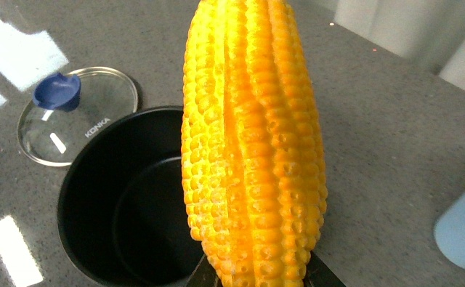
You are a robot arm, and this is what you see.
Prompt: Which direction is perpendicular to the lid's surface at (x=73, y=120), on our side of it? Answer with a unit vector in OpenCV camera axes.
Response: [-0.07, -0.57, -0.82]

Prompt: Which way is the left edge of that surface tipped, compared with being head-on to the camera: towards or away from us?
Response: away

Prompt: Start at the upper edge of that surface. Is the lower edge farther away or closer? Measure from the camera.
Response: closer

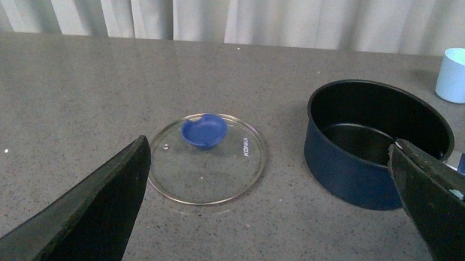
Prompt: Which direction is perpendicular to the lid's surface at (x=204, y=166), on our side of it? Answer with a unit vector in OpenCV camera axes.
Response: [0.00, -0.76, -0.66]

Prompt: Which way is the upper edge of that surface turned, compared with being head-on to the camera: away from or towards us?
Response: away

